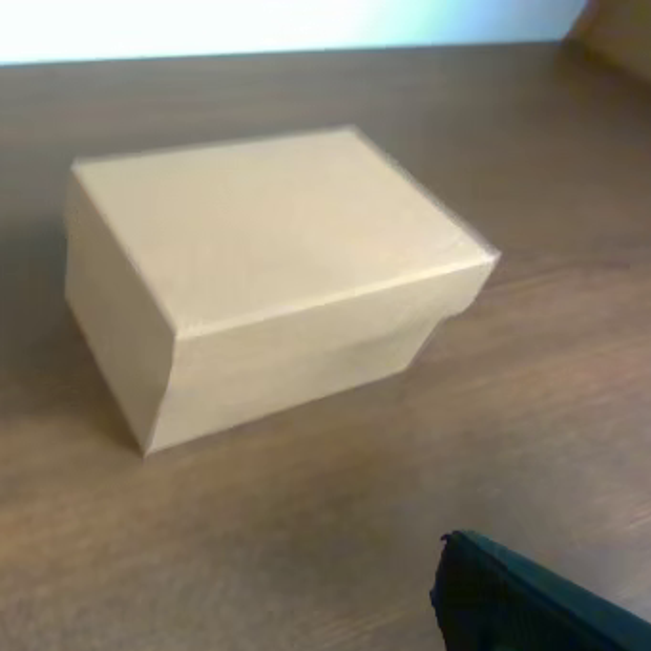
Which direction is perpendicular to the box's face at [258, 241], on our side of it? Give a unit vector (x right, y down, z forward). [0.33, -0.67, -0.66]
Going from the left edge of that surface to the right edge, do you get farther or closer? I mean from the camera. farther
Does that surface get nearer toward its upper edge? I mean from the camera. nope
